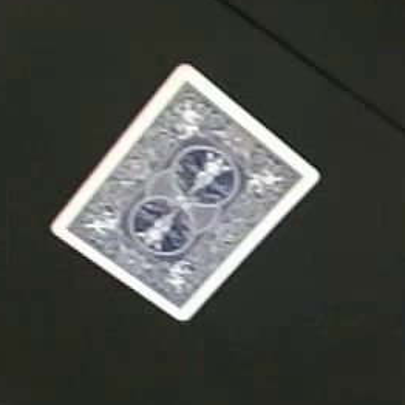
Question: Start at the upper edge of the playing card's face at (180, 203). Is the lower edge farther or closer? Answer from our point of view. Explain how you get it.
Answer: Normal (right, down, forward): (-0.12, 0.45, -0.89)
Result: Farther.

